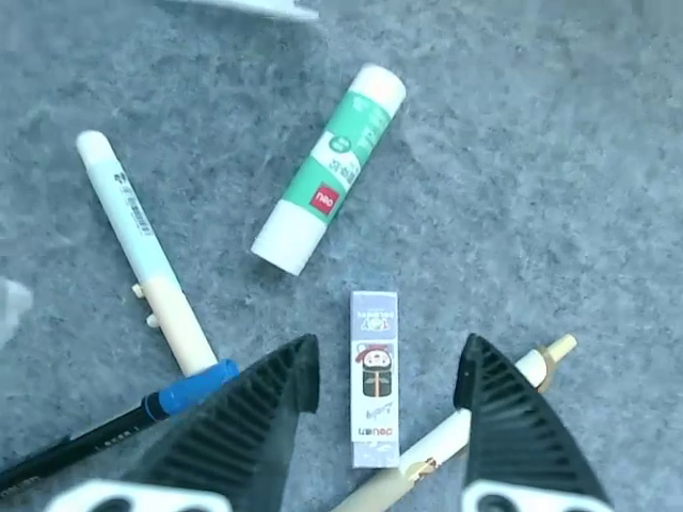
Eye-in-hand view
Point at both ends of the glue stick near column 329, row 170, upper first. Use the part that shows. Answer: column 391, row 71 and column 271, row 263
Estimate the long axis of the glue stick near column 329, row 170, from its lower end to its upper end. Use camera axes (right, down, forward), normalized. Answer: x=0.51, y=-0.85, z=0.11
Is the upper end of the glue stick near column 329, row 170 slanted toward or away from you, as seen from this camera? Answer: away
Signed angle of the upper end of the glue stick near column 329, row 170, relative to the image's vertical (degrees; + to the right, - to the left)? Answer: 32
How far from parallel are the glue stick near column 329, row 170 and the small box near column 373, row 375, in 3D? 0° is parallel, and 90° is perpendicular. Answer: 30 deg
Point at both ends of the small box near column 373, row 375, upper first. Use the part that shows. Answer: column 374, row 291 and column 373, row 468
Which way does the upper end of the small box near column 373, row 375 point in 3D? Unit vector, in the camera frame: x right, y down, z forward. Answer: x=0.01, y=-1.00, z=0.08
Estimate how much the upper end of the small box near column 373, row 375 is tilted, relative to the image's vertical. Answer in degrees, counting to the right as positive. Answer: 0
